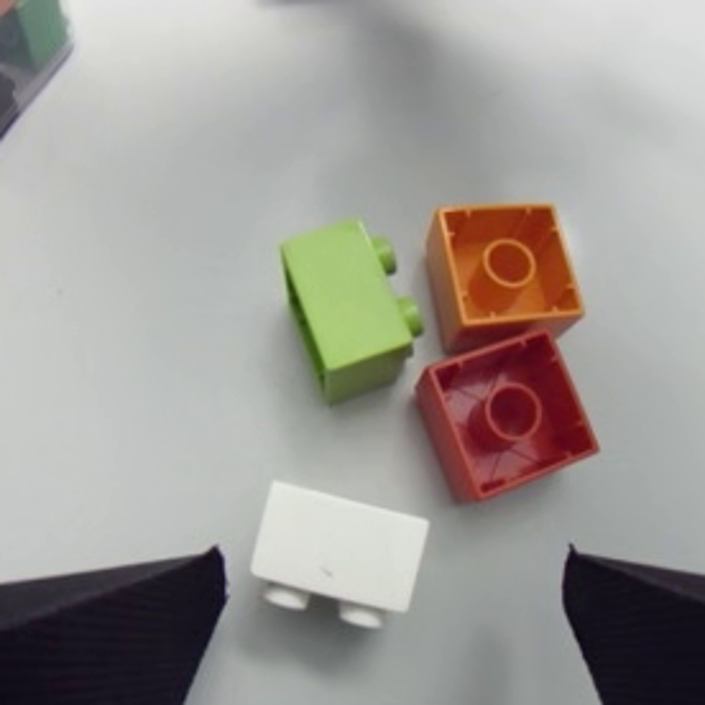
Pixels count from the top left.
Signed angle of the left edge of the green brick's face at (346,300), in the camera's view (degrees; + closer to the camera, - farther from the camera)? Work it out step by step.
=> Normal (right, down, forward): [0.03, -0.30, -0.95]
Result: 2
